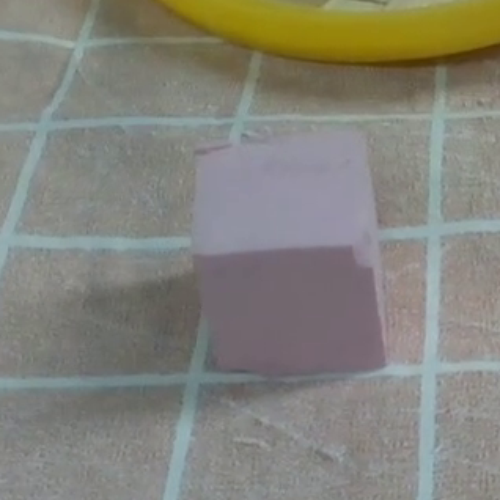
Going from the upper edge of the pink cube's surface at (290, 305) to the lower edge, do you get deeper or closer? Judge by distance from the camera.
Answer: Deeper
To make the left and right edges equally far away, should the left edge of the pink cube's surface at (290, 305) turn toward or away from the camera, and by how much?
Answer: Turn it 5 deg toward the camera
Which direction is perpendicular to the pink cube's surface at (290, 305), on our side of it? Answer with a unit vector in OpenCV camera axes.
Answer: x=-0.08, y=0.68, z=-0.73
